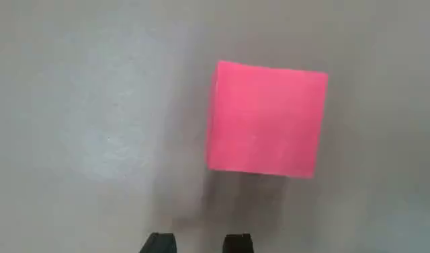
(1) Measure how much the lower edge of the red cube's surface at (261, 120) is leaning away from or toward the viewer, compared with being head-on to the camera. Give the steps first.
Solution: Normal (right, down, forward): x=0.09, y=0.00, z=-1.00
Result: 1 deg toward the viewer
